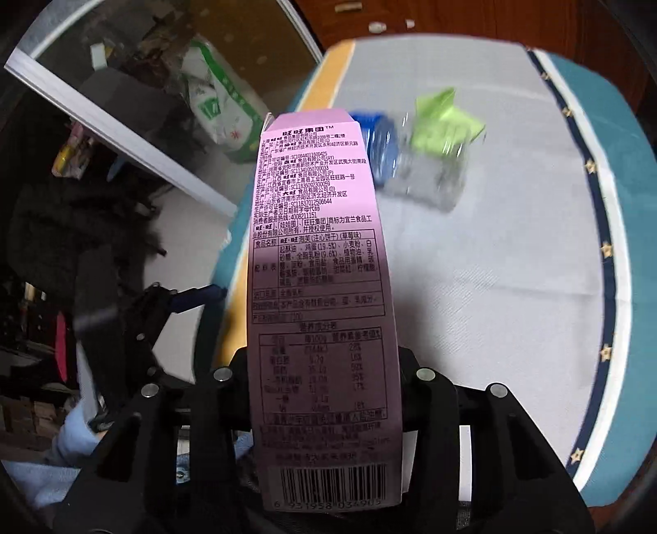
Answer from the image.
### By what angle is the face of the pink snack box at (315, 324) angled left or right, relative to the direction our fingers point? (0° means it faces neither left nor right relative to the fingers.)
4° left

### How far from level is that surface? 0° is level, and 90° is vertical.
20°

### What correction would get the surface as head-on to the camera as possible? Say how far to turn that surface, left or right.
turn it 5° right

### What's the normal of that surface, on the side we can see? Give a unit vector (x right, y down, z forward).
(-0.04, -0.35, -0.94)

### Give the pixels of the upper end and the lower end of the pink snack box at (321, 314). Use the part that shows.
(313, 109) and (333, 514)

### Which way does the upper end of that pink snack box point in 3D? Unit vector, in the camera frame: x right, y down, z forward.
(-0.06, -0.93, 0.35)

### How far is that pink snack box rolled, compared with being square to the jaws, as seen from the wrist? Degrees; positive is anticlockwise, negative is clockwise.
4

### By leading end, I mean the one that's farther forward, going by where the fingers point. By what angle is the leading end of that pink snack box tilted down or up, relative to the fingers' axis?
54° up

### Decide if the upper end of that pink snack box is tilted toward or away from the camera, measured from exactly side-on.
away

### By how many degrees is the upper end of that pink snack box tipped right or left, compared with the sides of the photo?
3° left

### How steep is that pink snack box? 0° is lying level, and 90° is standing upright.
1°

